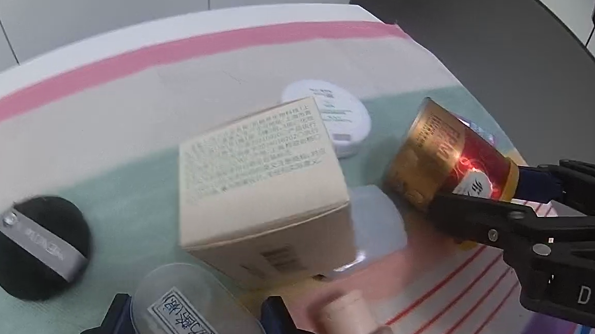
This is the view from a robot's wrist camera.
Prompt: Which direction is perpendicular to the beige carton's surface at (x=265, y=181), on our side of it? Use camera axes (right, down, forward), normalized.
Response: x=-0.26, y=-0.50, z=-0.83

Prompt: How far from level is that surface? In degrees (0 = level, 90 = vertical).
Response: 30 degrees

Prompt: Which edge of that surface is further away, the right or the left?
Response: left

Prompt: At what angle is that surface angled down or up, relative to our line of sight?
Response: 29 degrees up

